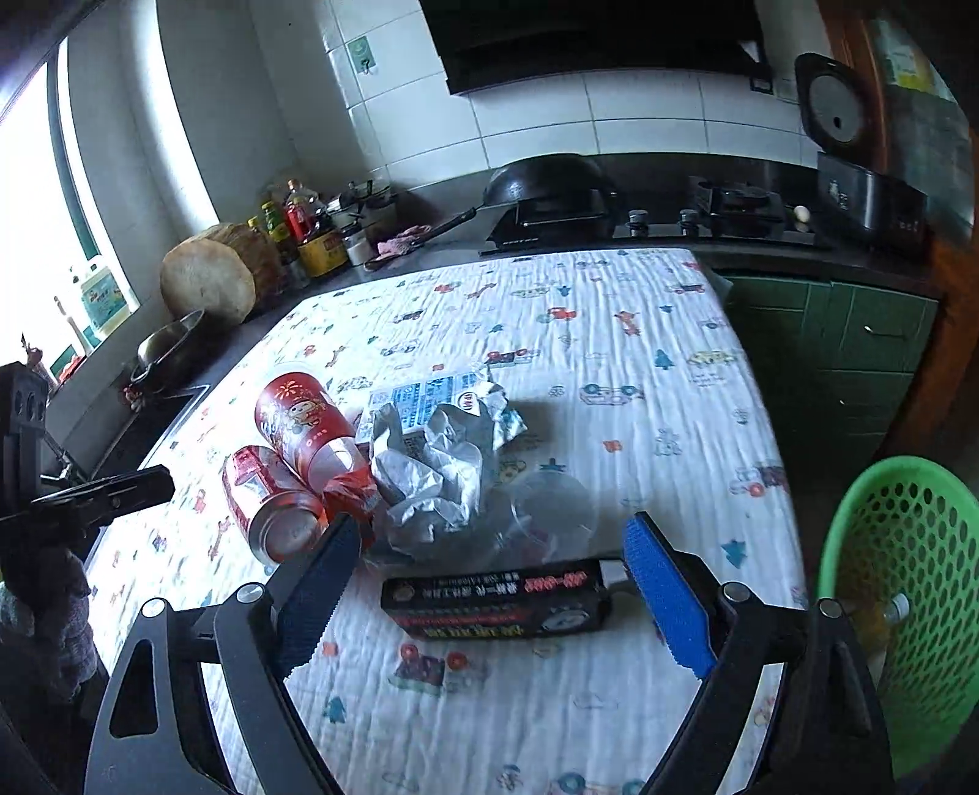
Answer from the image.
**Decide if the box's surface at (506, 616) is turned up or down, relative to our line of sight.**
Down.

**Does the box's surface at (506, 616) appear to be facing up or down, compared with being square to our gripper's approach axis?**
Down.

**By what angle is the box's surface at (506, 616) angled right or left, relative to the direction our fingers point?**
Left by 3 degrees.

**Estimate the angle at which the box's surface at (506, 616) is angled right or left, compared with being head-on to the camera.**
Left by 1 degree.

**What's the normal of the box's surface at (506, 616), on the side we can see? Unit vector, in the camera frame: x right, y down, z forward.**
[-0.04, 0.49, -0.87]

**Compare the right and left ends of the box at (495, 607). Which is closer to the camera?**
Right.

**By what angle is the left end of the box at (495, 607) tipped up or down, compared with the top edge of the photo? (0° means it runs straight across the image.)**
Down by 5 degrees.

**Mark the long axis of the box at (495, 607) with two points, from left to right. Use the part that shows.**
(381, 611) and (609, 591)

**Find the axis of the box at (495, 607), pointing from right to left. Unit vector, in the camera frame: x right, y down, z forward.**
[-0.97, 0.19, 0.14]

